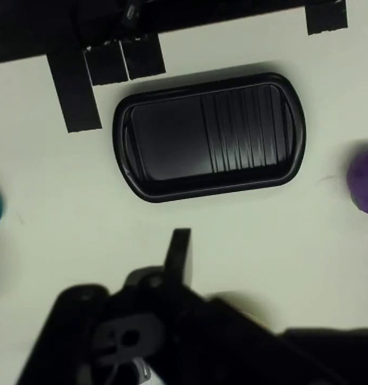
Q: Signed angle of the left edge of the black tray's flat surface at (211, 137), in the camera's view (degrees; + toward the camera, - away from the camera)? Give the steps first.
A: Normal (right, down, forward): [-0.12, 0.38, -0.92]
Result: -3
